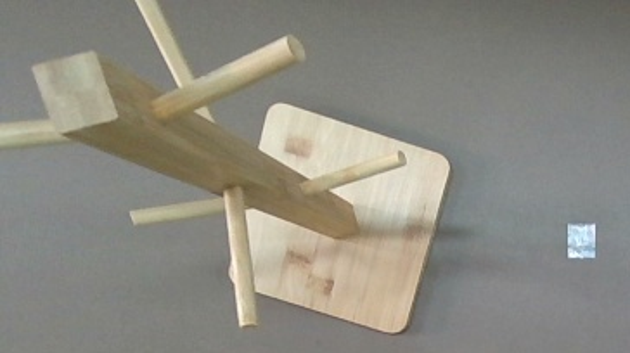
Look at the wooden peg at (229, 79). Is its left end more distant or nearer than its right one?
more distant

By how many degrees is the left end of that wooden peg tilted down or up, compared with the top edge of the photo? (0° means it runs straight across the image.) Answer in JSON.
{"direction": "down", "degrees": 25}

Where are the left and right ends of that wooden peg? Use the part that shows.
(155, 114) and (301, 45)

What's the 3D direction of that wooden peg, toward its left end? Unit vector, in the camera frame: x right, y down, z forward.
(-0.72, 0.30, 0.62)

